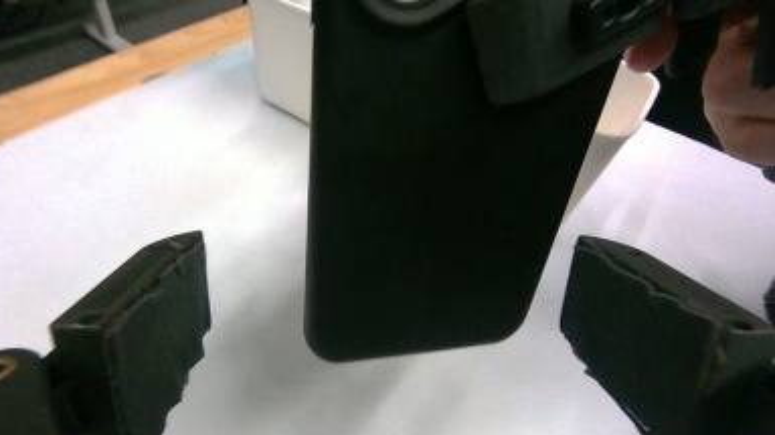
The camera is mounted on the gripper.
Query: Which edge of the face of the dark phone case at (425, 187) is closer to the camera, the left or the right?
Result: Left
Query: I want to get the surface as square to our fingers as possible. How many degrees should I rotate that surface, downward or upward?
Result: Turn it up by 14°
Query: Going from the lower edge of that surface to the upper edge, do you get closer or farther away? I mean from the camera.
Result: Closer
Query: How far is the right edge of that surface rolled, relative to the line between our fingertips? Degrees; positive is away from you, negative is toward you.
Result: 11
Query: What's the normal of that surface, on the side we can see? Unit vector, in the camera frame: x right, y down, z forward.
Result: (0.27, 0.46, -0.84)
